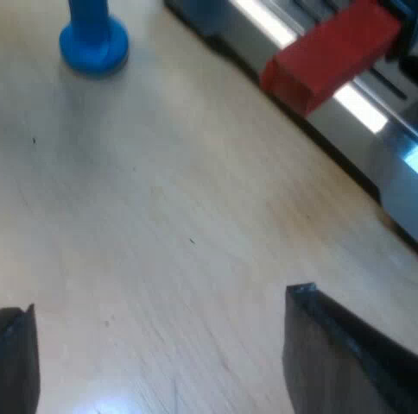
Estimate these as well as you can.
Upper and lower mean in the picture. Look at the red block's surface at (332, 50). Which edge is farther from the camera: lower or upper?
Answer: the upper edge
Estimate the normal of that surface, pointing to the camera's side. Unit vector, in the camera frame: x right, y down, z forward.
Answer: [0.07, -0.44, -0.89]
